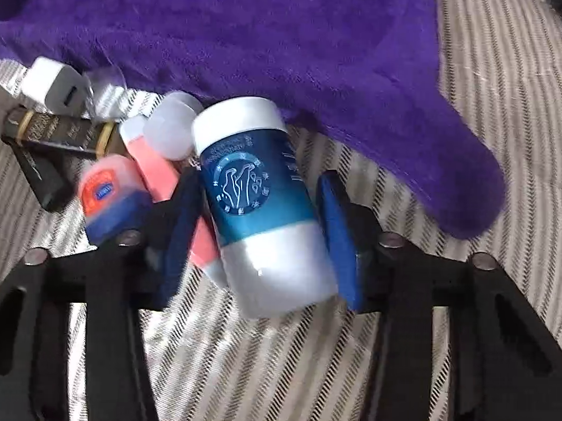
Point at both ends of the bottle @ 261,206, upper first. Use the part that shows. 232,99 and 293,310
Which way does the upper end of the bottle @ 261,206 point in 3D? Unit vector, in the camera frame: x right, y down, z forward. [-0.29, -0.95, 0.09]
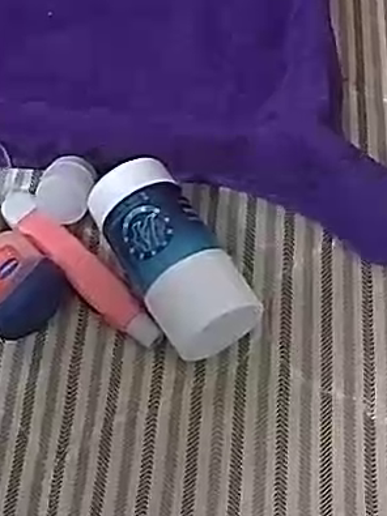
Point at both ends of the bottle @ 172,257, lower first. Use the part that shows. 229,346 and 117,166
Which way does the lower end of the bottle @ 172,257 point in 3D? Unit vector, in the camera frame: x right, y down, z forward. [0.50, 0.79, -0.36]
